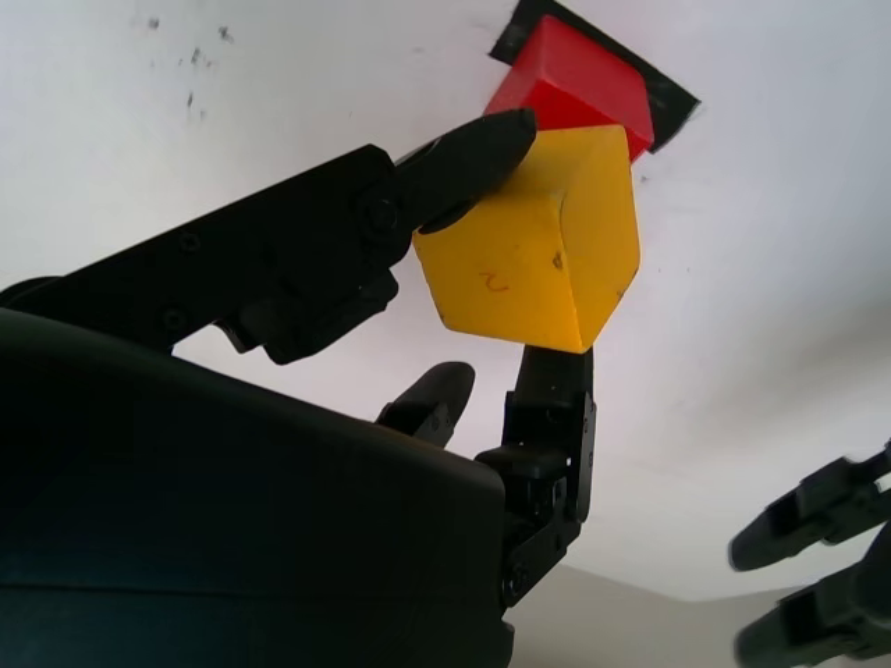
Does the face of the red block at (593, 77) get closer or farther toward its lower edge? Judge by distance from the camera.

Closer.

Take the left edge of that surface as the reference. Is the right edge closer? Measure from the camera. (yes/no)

No.

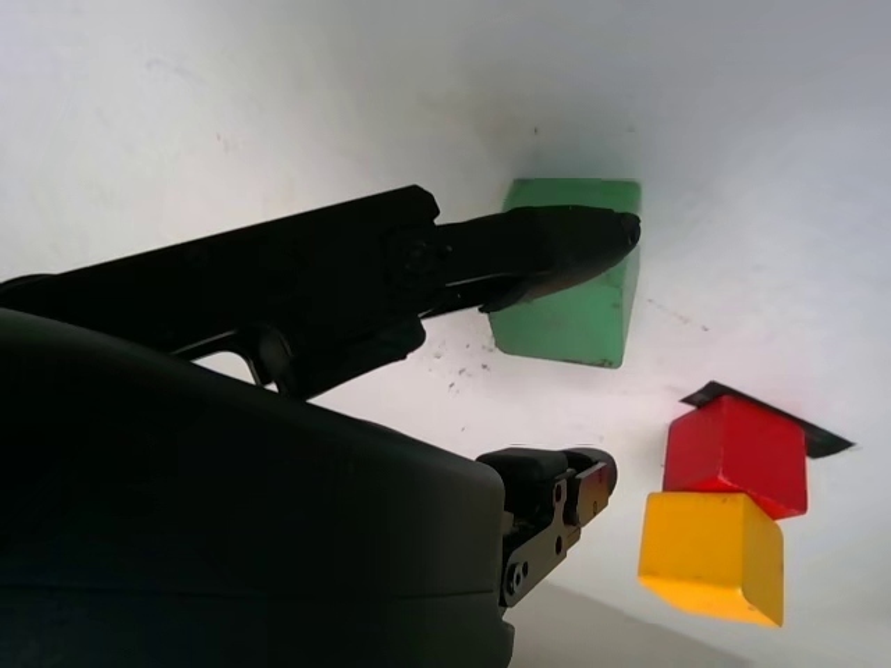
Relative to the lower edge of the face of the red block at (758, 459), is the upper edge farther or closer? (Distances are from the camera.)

Farther.

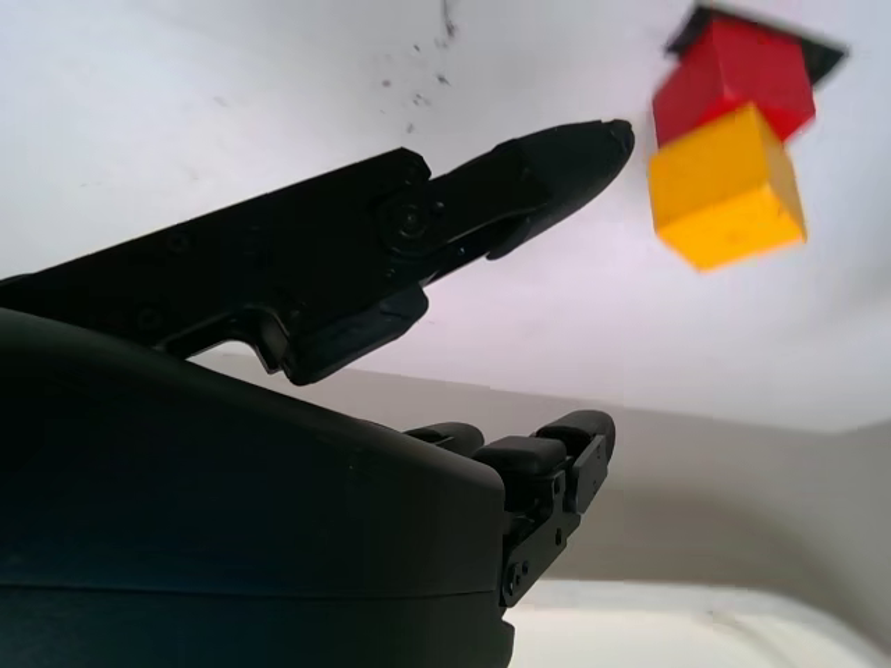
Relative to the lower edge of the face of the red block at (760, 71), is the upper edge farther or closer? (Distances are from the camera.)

Farther.

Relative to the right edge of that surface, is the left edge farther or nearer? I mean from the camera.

Nearer.

